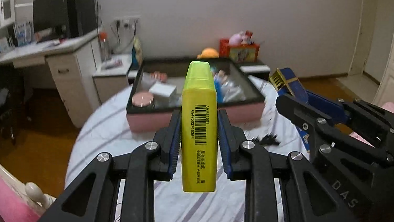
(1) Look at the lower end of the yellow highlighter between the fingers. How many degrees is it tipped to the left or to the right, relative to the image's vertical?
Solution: 1° right.
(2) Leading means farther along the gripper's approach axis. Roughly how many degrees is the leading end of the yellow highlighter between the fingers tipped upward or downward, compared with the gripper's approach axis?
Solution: 44° up.
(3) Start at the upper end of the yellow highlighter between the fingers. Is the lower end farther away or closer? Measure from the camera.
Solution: Closer.
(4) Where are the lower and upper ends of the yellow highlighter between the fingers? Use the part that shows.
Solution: (200, 192) and (198, 61)
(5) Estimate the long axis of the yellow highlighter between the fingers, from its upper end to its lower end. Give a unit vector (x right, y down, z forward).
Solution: [0.01, 0.96, -0.29]
